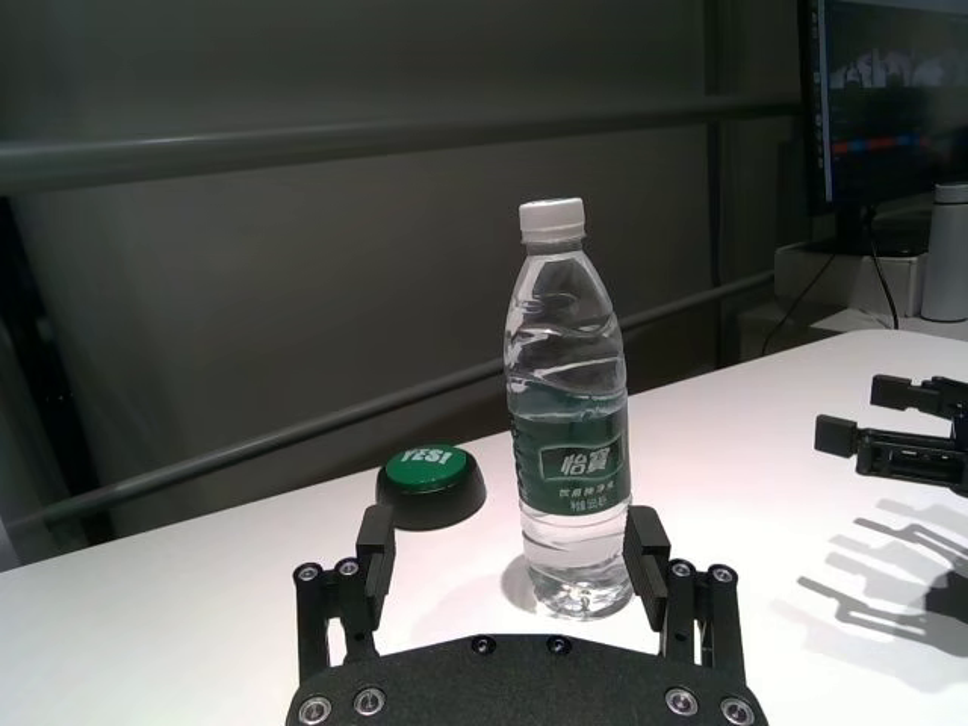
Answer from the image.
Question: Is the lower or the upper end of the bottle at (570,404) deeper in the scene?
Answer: lower

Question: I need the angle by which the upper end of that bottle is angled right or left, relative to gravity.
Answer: 0 deg

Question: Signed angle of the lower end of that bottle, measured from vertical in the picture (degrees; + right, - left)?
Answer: 4

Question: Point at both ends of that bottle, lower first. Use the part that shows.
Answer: (584,619) and (555,199)

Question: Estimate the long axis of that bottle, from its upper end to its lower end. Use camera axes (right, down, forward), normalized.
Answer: [0.09, 0.98, 0.17]

